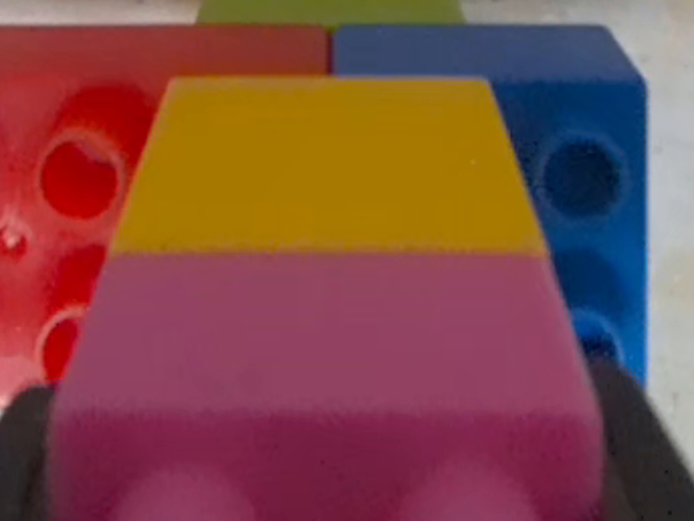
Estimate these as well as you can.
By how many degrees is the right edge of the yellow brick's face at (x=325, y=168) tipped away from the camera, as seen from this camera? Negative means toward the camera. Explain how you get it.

Normal (right, down, forward): (0.03, -0.89, -0.45)
Result: 4

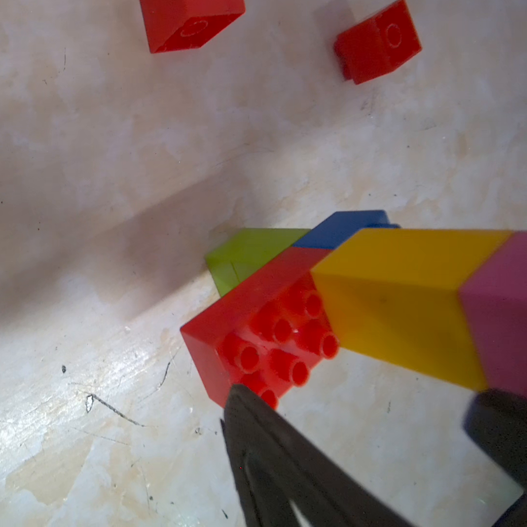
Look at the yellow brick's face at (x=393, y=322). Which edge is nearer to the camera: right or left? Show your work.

Normal (right, down, forward): (-0.60, 0.46, -0.65)
Result: right

